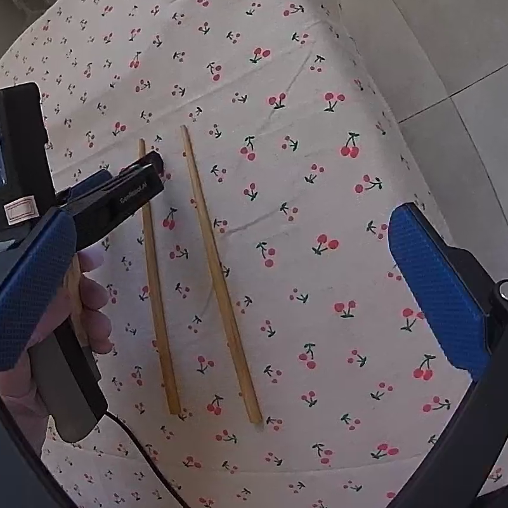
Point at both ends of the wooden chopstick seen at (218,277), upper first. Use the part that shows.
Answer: (183,125) and (257,424)
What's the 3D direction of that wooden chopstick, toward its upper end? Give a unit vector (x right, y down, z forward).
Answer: [-0.25, -0.96, 0.13]
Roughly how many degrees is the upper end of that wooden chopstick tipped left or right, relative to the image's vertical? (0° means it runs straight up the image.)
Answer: 14° left.
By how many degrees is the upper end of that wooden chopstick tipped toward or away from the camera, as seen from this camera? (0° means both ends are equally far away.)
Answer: 6° away from the camera.
